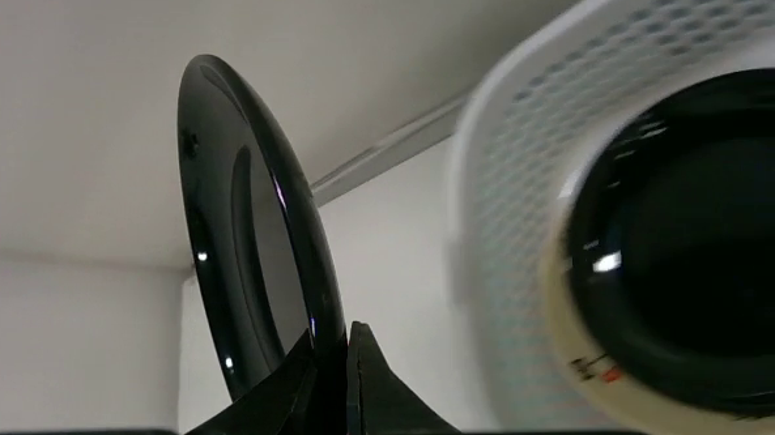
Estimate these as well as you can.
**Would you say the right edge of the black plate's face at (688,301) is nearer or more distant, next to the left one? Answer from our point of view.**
nearer

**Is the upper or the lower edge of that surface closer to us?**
the lower edge

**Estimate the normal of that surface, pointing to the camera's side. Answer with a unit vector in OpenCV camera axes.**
(-0.67, -0.30, -0.68)

